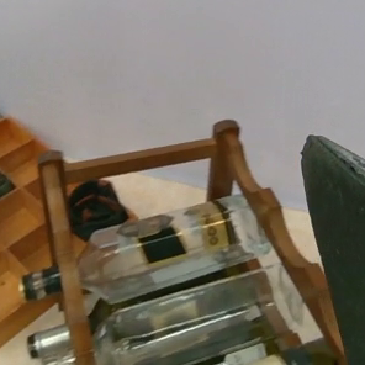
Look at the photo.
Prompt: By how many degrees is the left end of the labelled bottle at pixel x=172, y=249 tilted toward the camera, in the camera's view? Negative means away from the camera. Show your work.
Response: Ends: left x=80, y=279; right x=262, y=220
Axis, right to left (right, down, forward): (-0.95, 0.29, -0.13)
Result: 4

